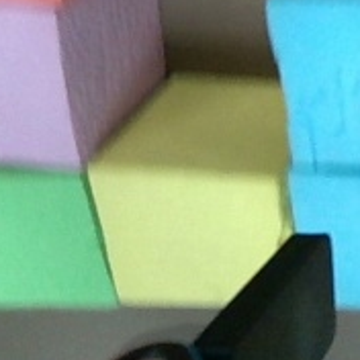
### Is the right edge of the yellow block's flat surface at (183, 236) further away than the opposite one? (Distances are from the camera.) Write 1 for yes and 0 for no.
0

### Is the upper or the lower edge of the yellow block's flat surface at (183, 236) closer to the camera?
The upper edge

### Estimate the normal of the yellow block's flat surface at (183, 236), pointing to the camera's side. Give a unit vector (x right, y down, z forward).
(-0.41, 0.56, -0.72)

